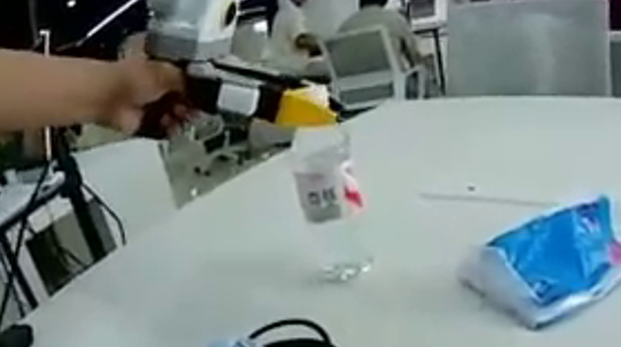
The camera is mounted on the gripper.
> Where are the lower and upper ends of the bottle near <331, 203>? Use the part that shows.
<347, 279> and <317, 126>
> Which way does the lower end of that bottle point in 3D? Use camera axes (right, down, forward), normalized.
x=0.19, y=0.95, z=0.25
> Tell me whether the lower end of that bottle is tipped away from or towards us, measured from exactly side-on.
away
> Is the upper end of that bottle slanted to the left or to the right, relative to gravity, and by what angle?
3 degrees right
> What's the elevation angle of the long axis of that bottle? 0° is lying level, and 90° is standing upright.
86 degrees
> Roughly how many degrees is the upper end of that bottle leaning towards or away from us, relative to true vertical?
1 degree away
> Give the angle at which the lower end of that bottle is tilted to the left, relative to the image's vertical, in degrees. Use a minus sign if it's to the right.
-11
